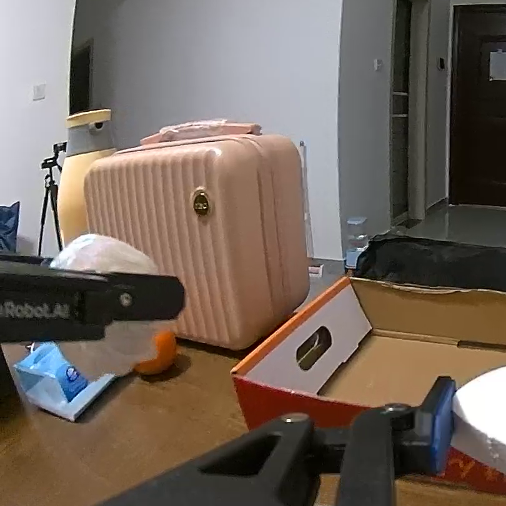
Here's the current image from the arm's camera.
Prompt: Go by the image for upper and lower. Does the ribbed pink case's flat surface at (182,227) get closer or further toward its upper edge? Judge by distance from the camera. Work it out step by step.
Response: Normal (right, down, forward): x=-0.58, y=0.29, z=-0.76
Result: closer

